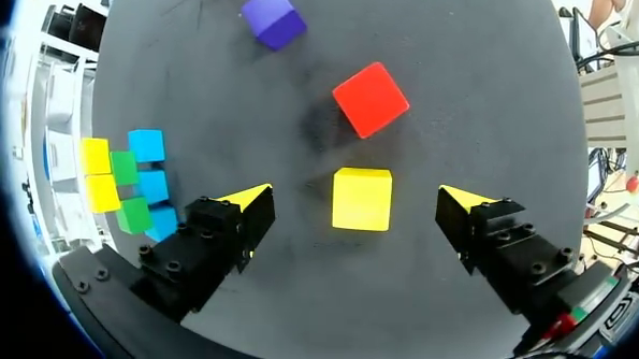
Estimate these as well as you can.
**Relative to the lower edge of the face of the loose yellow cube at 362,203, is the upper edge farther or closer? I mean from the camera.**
Closer.

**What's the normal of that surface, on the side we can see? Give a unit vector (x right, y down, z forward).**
x=-0.24, y=0.18, z=-0.95

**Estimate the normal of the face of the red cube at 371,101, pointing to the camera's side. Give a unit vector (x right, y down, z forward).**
x=-0.25, y=0.21, z=-0.95

